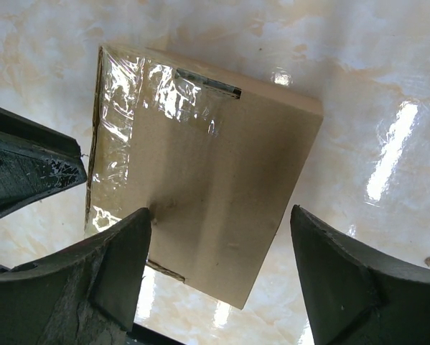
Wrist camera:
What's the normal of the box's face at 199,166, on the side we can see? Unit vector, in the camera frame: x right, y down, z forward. [-0.32, 0.31, -0.90]
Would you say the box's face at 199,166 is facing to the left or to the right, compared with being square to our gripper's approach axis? Left.
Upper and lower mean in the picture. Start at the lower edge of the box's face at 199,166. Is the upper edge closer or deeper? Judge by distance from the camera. Closer.
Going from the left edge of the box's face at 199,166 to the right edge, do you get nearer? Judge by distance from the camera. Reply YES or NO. YES
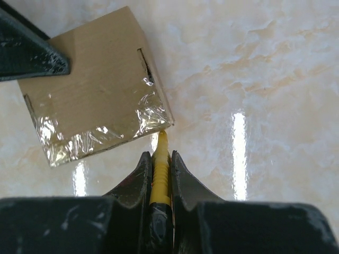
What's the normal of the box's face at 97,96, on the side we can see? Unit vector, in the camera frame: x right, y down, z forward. [-0.07, 0.05, -1.00]
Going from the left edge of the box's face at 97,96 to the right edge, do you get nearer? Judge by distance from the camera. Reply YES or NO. YES
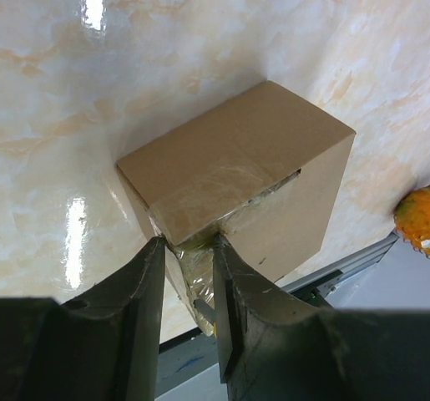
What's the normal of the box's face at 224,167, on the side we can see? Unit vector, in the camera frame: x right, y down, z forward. [-0.08, -0.57, -0.82]
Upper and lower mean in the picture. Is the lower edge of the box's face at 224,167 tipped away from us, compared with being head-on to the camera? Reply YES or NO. NO
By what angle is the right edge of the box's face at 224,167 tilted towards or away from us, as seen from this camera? 5 deg towards.
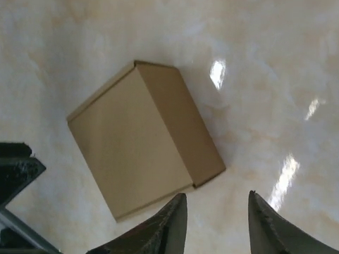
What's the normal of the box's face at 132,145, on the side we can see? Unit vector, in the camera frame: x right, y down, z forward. [-0.58, 0.11, -0.81]
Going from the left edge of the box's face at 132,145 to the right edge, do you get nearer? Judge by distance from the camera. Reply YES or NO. YES
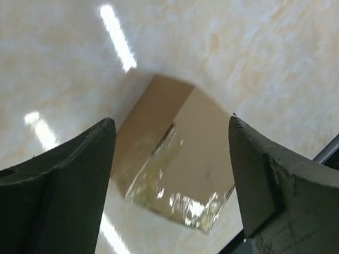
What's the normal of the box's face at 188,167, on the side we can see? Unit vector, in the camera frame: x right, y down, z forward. [0.53, 0.31, -0.79]
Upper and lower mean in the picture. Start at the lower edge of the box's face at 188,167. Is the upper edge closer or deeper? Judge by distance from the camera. Closer.
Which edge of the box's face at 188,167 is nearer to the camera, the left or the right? Left.
